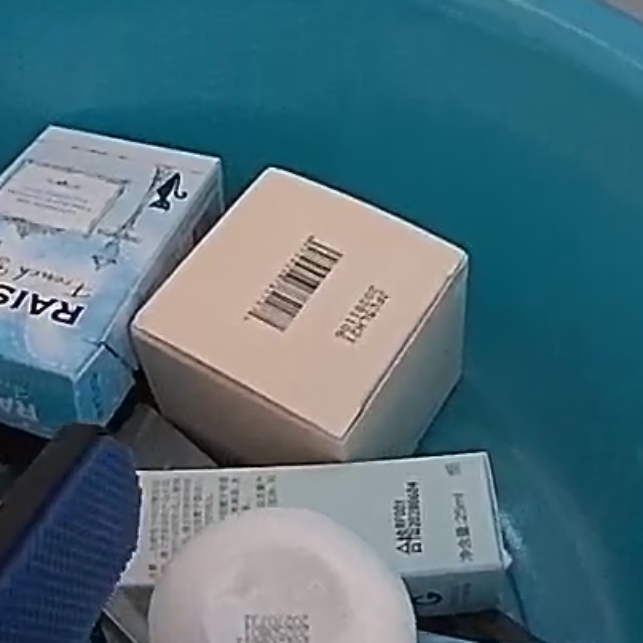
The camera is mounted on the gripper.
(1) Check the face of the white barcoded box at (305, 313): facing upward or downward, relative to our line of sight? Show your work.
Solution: Normal (right, down, forward): (-0.06, -0.54, -0.84)
Result: up
